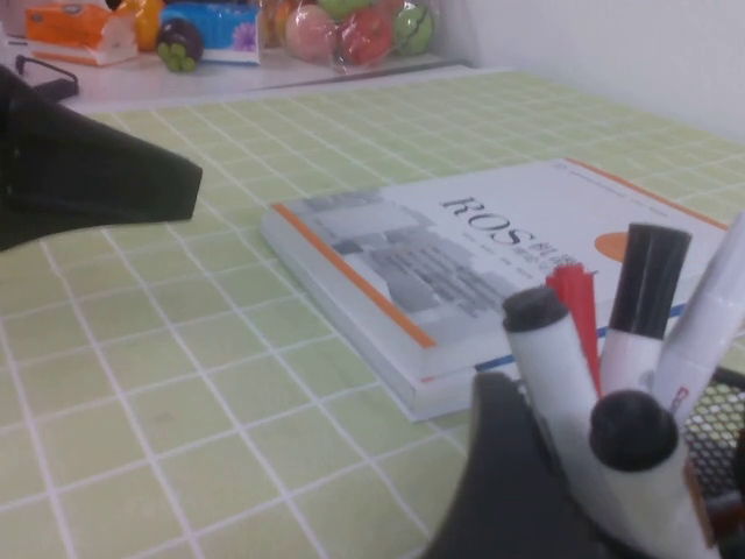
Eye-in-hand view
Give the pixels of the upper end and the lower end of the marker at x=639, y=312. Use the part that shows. x=659, y=225 and x=621, y=398
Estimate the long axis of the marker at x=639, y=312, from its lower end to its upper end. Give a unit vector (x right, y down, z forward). x=0.17, y=-0.98, z=-0.10
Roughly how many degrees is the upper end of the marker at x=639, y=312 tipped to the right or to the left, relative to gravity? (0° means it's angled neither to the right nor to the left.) To the left by 4 deg.
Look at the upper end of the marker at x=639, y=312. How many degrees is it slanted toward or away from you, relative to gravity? Away from me by 23 deg.
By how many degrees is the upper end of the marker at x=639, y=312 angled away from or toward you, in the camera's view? Toward me by 4 deg.
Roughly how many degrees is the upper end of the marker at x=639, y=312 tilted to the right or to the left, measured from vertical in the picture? To the right by 12 deg.
